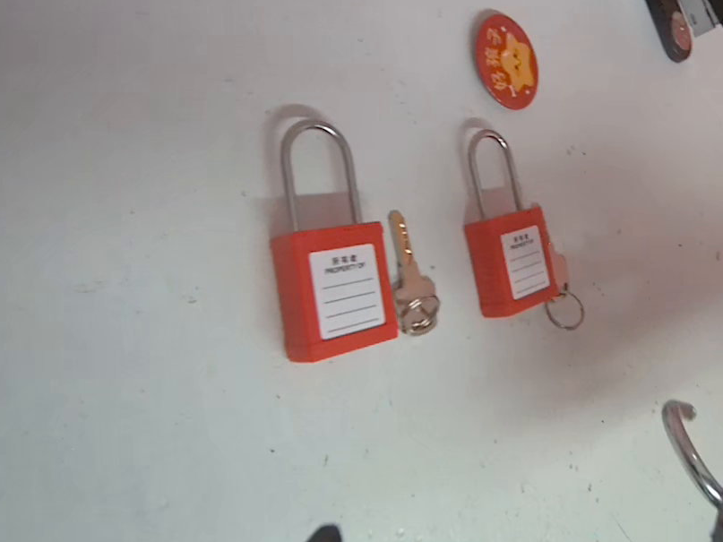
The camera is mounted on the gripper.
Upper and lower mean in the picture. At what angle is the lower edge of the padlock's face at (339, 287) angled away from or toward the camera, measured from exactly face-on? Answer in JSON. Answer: {"direction": "toward", "degrees": 4}
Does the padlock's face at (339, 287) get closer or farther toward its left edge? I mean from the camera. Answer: Closer
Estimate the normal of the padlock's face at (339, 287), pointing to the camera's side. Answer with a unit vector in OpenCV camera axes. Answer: x=0.50, y=-0.08, z=-0.86
